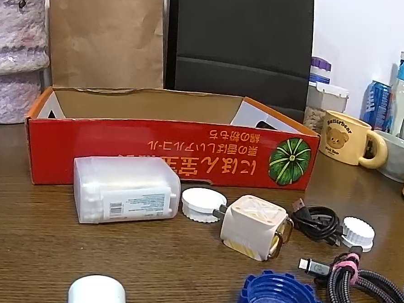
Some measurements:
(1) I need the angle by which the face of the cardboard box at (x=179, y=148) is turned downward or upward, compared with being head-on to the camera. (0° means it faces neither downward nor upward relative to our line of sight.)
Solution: Down by 22 deg
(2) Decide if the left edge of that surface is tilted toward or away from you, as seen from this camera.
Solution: Toward
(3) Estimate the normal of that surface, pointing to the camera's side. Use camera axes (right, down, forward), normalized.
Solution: x=0.29, y=0.38, z=-0.88
